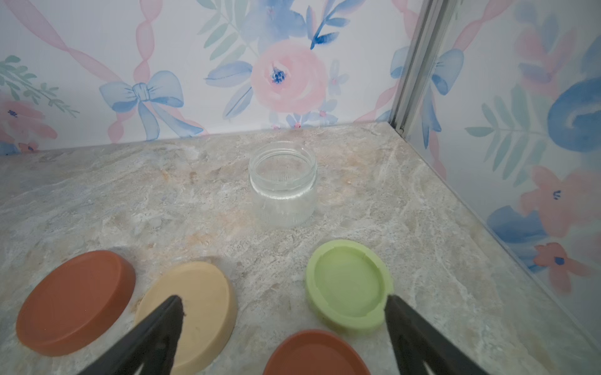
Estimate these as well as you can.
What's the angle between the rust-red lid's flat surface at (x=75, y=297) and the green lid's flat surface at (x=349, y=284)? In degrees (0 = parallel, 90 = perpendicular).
2 degrees
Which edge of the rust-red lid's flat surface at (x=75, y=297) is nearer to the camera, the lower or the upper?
Lower
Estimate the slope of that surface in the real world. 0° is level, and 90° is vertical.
8 degrees
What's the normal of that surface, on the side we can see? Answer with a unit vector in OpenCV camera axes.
(0.04, -0.64, -0.77)
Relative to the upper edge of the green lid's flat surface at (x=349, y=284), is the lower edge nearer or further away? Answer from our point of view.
Nearer
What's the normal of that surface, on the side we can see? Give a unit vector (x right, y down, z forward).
(0.02, -0.67, -0.74)
